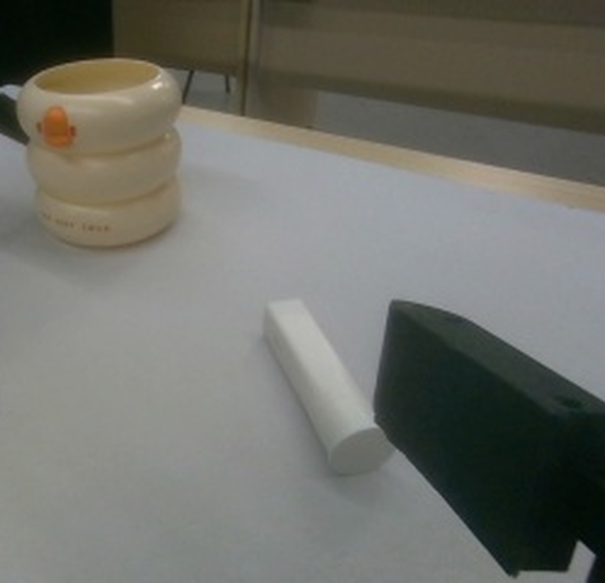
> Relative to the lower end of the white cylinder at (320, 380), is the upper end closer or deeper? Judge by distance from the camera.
deeper
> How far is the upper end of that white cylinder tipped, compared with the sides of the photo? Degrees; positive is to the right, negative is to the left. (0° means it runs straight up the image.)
-31
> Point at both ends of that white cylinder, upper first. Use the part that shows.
(273, 301) and (371, 467)
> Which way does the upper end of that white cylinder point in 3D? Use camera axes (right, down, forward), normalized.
[-0.36, -0.54, 0.76]
